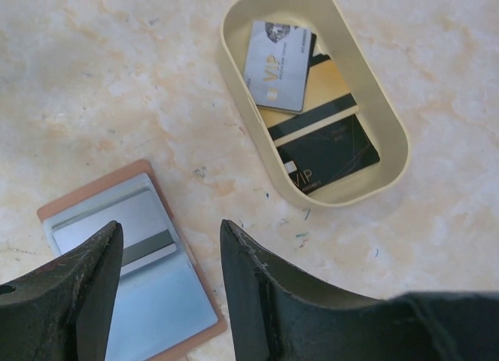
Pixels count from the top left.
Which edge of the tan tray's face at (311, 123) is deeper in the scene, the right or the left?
Right

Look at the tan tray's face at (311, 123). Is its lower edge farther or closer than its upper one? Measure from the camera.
Closer

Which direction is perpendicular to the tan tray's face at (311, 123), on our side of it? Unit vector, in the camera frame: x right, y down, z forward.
x=0.21, y=-0.16, z=-0.96

